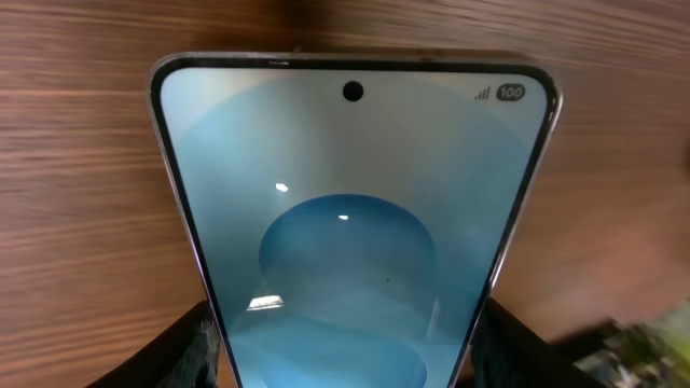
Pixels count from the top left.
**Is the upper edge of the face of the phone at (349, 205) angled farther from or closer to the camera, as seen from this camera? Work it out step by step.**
Normal (right, down, forward): (0.00, 0.51, -0.86)
Result: closer to the camera

